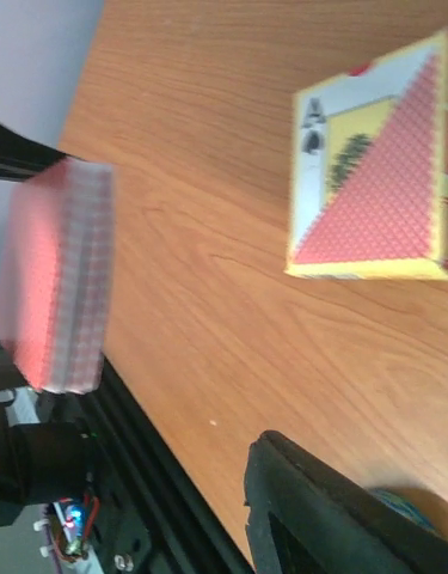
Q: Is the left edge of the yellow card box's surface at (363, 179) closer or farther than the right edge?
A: Farther.
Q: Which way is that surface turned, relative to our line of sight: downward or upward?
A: Up.
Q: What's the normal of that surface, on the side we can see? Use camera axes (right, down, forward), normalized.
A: (-0.68, -0.09, -0.72)
